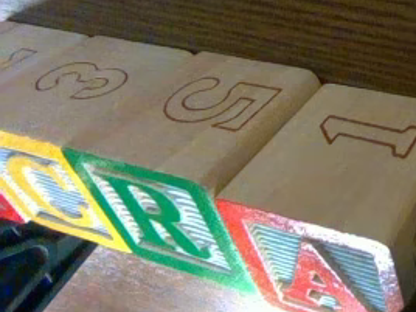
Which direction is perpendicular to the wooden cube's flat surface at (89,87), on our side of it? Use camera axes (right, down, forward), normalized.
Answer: x=-0.35, y=-0.72, z=-0.60
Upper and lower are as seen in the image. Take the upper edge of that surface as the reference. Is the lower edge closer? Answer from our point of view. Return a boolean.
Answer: true
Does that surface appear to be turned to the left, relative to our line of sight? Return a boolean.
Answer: true
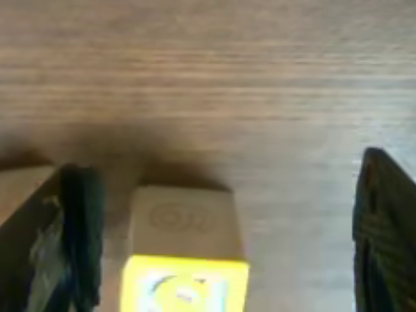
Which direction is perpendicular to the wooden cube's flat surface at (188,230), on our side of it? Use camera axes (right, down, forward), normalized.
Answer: x=0.12, y=-0.84, z=-0.53
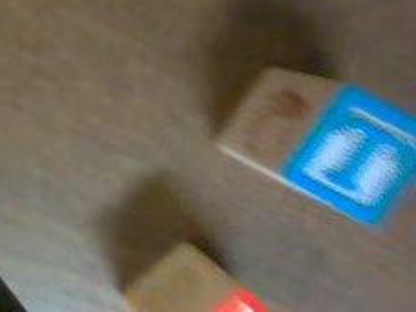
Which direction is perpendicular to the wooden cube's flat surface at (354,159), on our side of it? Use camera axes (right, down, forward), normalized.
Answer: x=0.47, y=0.29, z=-0.83
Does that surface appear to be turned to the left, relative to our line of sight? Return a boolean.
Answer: false
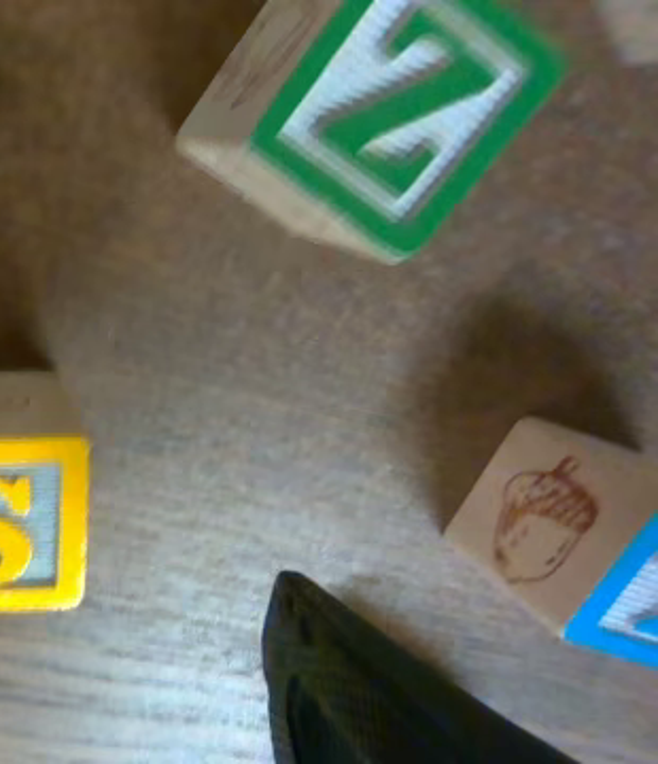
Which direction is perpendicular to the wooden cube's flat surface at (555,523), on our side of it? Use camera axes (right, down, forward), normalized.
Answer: x=-0.79, y=-0.30, z=-0.54
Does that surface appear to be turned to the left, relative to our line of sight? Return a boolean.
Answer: true
